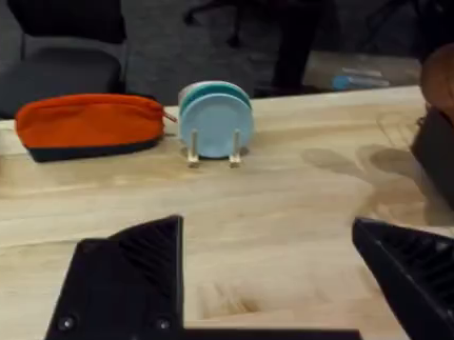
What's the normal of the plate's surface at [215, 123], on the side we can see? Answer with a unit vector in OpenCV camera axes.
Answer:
(0.09, 0.64, -0.76)
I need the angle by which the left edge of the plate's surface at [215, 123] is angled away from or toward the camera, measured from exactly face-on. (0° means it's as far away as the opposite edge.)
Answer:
5° toward
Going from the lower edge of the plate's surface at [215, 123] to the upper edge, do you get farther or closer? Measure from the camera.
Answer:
closer
